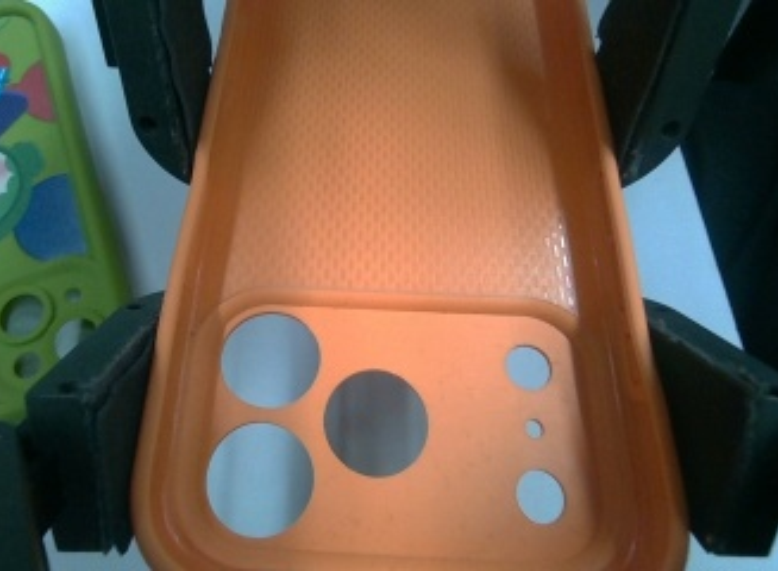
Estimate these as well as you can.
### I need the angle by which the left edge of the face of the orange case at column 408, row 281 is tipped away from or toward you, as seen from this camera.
Toward by 7 degrees.

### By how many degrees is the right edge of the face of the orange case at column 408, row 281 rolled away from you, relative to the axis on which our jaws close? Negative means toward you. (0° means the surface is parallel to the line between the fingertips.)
0

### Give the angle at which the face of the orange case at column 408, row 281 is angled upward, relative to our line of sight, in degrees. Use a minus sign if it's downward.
25

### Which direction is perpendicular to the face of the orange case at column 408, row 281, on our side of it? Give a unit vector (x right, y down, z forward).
(0.07, -0.41, -0.91)

